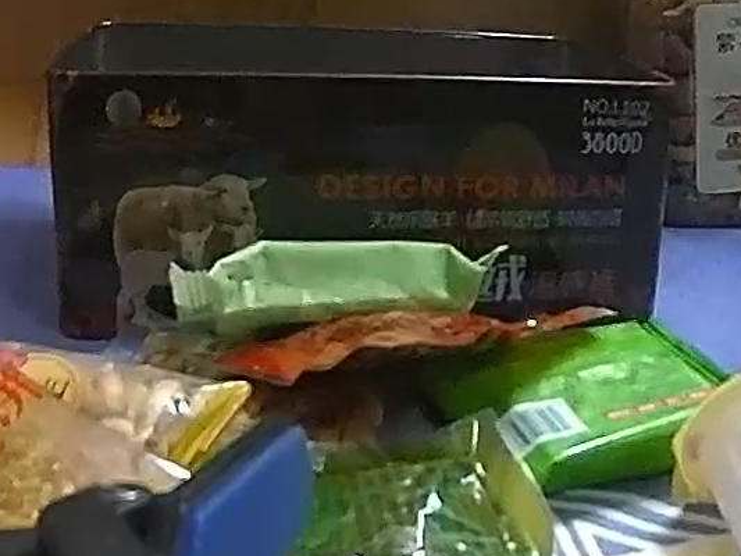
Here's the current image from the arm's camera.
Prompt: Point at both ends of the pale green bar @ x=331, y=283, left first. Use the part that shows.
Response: x=170, y=298 and x=492, y=266

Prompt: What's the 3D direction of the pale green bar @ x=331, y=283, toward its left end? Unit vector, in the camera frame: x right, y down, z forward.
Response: [-0.99, 0.10, -0.12]

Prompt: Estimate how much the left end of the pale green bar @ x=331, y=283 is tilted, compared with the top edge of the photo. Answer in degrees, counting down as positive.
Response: 6

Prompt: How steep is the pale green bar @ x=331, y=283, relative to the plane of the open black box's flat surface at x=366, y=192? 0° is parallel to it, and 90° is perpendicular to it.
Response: 0 degrees

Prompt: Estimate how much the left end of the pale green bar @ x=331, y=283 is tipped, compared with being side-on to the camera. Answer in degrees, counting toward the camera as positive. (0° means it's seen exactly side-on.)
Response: 5

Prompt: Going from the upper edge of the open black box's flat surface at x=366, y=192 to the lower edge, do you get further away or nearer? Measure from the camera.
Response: further away

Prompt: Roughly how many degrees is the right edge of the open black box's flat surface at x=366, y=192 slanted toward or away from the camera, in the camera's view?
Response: 9 degrees away from the camera

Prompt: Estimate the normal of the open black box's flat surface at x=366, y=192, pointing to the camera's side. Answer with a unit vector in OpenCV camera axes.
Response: [0.15, 0.34, -0.93]

